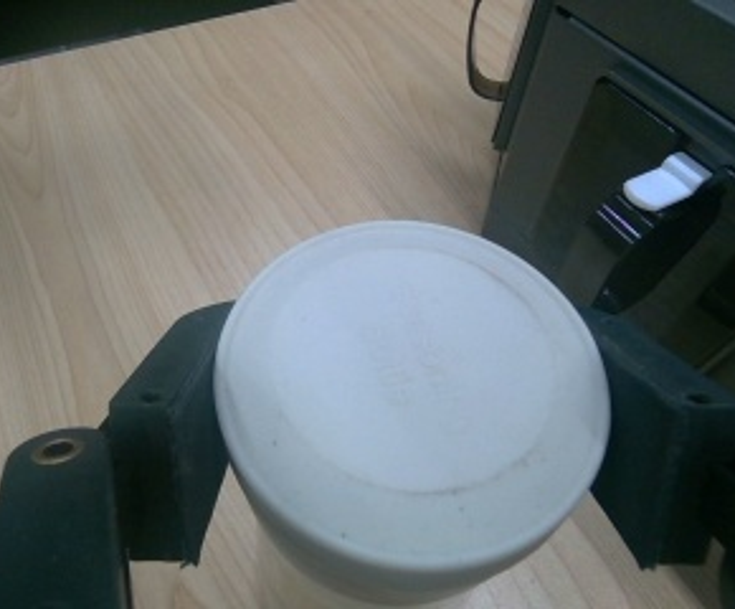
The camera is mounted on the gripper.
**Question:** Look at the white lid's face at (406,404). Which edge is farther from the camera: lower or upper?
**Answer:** the upper edge

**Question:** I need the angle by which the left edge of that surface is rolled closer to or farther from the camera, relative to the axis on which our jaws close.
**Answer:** closer to the camera by 2°

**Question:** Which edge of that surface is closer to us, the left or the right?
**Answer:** the left edge

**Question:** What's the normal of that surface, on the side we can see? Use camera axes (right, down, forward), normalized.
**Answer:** [0.08, -0.61, -0.79]

